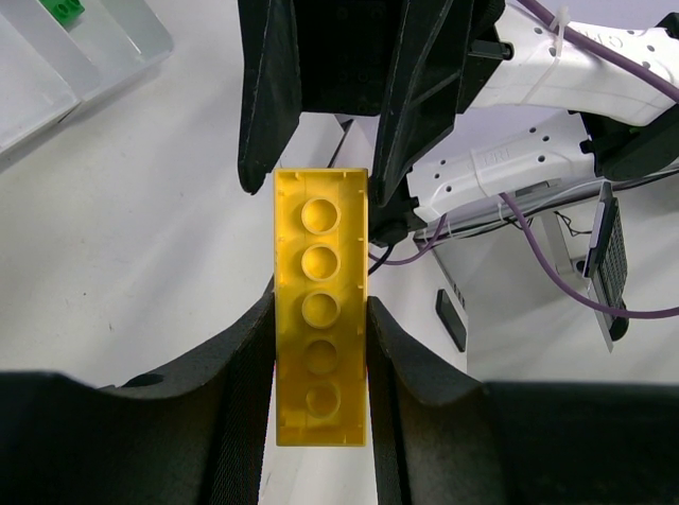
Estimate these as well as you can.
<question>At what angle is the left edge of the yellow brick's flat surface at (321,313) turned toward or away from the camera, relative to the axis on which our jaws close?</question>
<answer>1 degree toward the camera</answer>
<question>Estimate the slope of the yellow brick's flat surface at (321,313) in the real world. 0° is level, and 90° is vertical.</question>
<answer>61 degrees</answer>
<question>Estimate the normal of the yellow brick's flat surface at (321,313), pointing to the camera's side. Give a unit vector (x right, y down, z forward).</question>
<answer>(0.01, 0.05, -1.00)</answer>
